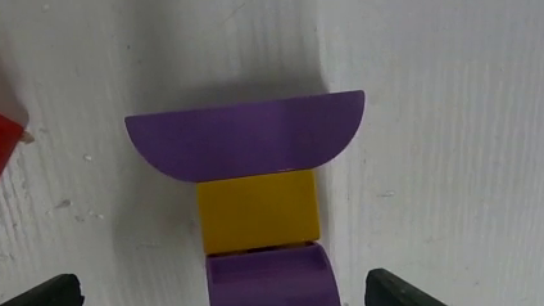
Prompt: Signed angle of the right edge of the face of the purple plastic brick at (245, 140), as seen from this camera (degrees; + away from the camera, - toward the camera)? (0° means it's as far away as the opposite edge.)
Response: 3

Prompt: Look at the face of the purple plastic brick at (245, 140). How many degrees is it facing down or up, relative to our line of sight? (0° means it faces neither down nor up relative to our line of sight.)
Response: 7° up

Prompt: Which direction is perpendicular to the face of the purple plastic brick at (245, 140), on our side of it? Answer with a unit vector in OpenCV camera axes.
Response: [0.11, -0.10, -0.99]

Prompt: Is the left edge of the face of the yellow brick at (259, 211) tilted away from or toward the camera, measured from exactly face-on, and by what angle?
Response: 6° toward the camera

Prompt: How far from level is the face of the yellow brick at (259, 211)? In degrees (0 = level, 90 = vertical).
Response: 15°

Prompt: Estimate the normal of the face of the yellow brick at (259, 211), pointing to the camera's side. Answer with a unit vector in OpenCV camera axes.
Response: [0.13, -0.02, -0.99]

